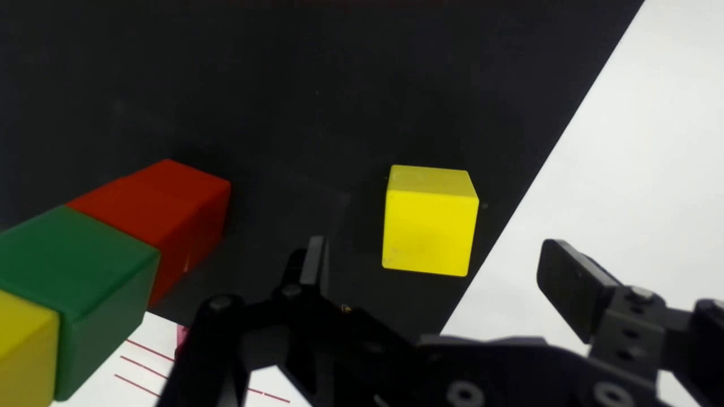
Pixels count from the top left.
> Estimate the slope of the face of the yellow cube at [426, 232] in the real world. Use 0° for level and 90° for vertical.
2°.
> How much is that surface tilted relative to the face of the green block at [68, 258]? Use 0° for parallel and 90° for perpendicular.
88°.
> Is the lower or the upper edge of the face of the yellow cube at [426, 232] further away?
The lower edge.
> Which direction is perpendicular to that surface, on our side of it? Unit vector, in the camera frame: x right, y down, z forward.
(-0.15, 0.39, -0.91)
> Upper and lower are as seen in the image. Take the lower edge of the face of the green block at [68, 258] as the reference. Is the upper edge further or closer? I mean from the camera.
Further.
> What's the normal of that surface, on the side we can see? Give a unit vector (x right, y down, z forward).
(0.40, -0.83, -0.38)
